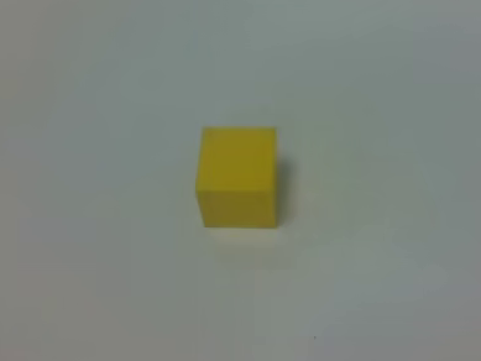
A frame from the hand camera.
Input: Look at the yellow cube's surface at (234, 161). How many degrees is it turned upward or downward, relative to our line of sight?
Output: Upward by 35°.
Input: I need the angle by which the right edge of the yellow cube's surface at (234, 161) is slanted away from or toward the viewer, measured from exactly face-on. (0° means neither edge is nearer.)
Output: Toward the viewer by 5°.
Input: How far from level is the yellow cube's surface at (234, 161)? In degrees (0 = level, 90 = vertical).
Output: 3°.
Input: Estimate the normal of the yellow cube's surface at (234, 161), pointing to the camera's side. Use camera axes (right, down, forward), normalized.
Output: (-0.06, -0.55, -0.83)
